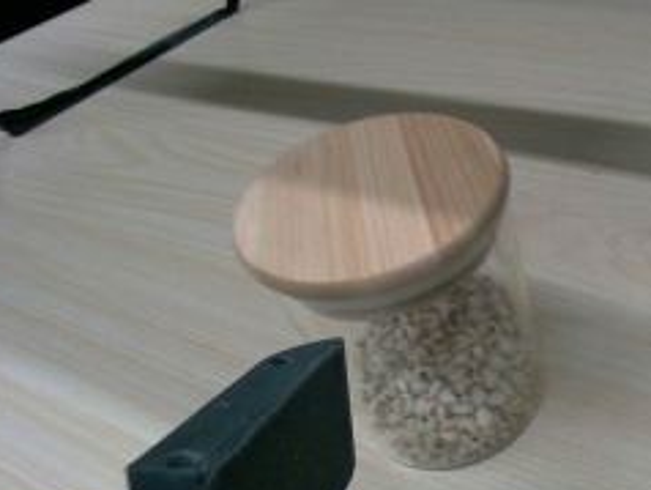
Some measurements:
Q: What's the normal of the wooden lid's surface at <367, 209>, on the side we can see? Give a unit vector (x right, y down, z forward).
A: (-0.36, -0.73, -0.58)
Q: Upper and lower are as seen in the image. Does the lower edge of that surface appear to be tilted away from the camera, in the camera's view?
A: no
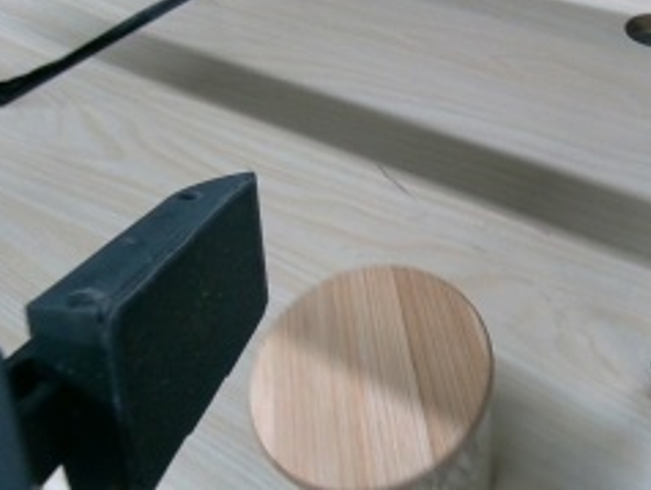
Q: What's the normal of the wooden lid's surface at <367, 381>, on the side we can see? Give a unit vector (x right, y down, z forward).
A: (-0.21, -0.62, -0.76)
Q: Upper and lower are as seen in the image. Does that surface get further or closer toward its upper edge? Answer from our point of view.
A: further
